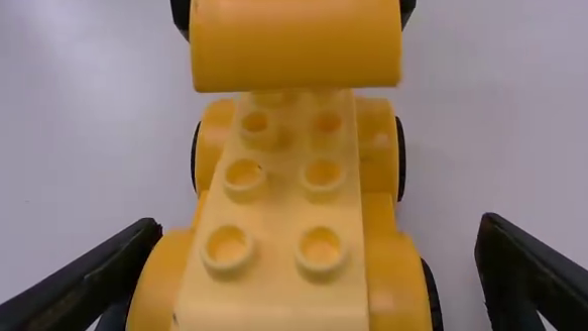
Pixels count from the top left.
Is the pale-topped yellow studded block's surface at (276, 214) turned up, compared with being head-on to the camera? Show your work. Normal (right, down, forward): (-0.02, -0.59, -0.81)
Result: yes
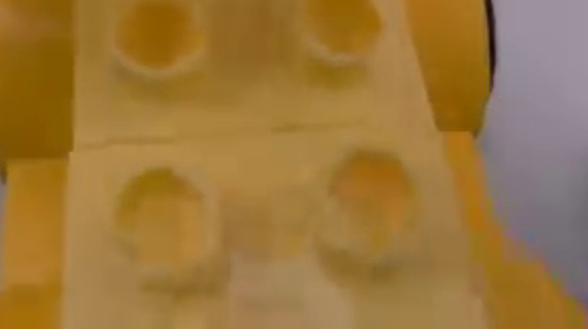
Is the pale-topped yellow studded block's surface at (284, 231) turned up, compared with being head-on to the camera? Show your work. Normal (right, down, forward): (0.08, -0.26, -0.96)
Result: yes
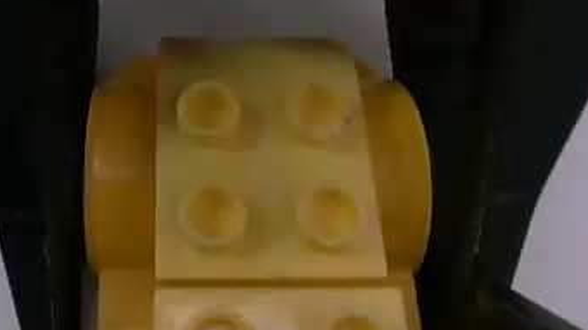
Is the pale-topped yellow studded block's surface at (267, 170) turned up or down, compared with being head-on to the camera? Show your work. Normal (right, down, forward): (0.16, -0.35, -0.92)
Result: up
